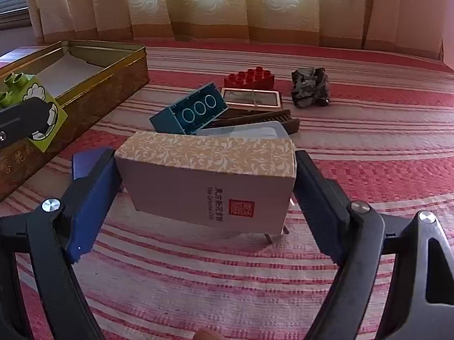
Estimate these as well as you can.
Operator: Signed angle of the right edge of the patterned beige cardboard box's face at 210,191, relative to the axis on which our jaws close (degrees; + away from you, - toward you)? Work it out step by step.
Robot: Normal (right, down, forward): x=-0.16, y=0.65, z=-0.75
Line between the fingertips: x=1.00, y=-0.01, z=0.09
Result: -14
